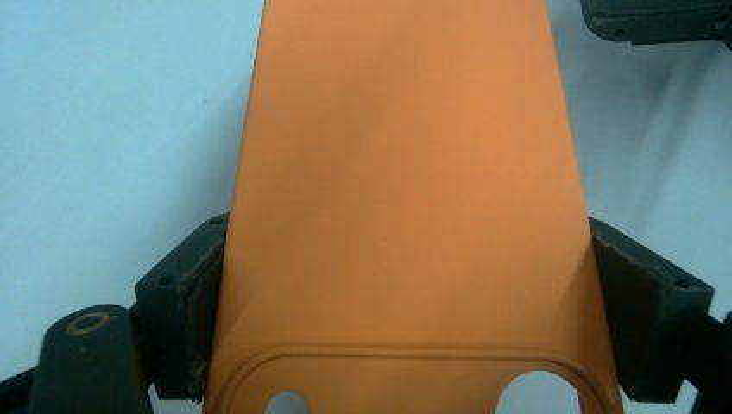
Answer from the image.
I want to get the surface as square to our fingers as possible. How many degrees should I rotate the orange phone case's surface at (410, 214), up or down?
Turn it down by 36 degrees
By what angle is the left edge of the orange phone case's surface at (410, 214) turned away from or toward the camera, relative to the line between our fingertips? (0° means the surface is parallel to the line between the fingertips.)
Toward the camera by 2 degrees
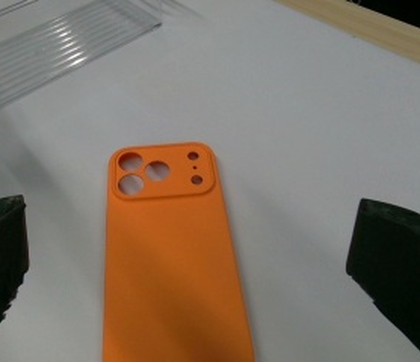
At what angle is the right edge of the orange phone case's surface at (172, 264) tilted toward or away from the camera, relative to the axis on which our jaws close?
Toward the camera by 5 degrees
